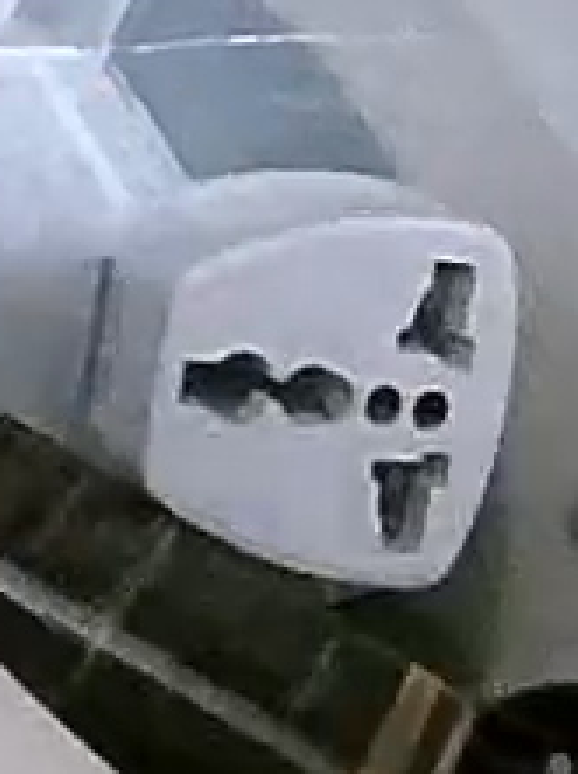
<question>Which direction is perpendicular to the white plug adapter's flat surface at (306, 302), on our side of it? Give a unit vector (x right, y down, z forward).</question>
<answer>x=0.25, y=0.17, z=-0.95</answer>
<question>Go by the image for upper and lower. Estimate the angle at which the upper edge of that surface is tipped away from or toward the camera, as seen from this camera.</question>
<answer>8° toward the camera</answer>
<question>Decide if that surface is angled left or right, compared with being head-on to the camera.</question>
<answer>right</answer>
